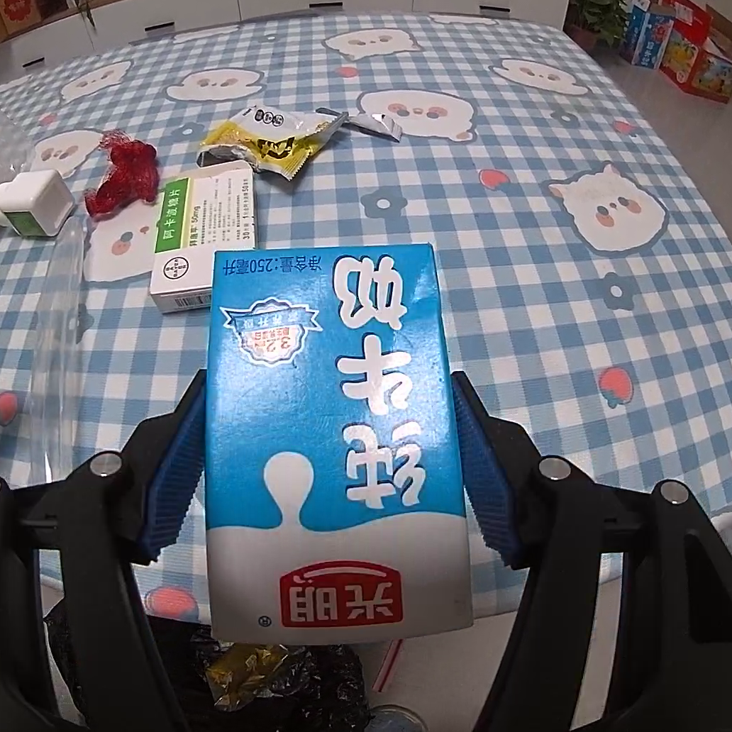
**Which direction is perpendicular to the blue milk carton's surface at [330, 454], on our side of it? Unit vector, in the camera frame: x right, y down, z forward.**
x=0.07, y=-0.27, z=-0.96

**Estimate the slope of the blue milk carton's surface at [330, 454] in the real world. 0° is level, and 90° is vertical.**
9°

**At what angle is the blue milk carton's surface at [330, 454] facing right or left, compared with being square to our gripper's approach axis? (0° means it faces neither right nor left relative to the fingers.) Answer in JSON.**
{"direction": "none", "degrees": 0}

